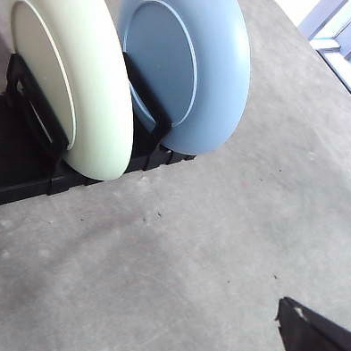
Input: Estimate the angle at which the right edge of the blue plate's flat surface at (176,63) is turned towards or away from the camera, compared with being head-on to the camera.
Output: 55° towards
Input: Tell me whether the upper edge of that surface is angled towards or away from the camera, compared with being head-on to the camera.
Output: towards
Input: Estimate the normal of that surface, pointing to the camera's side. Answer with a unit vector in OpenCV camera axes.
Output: [-0.81, 0.34, -0.48]
